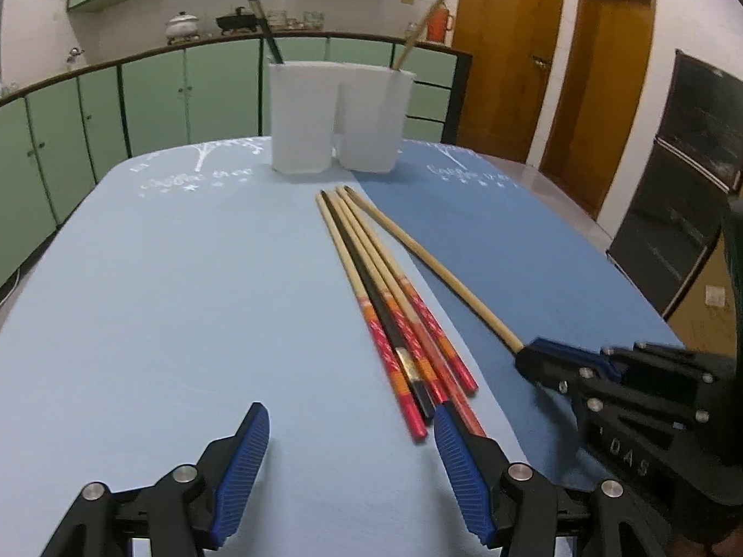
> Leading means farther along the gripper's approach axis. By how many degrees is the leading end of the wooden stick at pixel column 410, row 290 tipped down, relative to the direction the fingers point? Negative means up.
-31
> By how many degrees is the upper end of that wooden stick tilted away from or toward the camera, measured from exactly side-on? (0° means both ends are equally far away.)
Away by 47 degrees.
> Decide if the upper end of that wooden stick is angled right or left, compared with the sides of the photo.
Left.
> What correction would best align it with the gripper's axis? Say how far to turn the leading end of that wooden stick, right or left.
Turn it right by 20 degrees.
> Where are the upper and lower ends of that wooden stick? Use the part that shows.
column 341, row 191 and column 474, row 393
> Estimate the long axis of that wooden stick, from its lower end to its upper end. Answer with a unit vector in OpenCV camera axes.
(-0.35, -0.61, 0.71)
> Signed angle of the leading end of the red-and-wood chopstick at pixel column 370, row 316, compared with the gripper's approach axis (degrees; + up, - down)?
31
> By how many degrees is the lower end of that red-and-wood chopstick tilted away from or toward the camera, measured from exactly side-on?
Toward by 50 degrees.
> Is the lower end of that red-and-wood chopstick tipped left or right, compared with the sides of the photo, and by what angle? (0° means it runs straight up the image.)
Right by 23 degrees.
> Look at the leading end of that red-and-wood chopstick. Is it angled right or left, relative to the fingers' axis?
Left.
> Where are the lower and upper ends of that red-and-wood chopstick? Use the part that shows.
column 421, row 440 and column 316, row 193
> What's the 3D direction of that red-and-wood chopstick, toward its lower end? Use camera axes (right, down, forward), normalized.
(0.30, 0.61, -0.73)
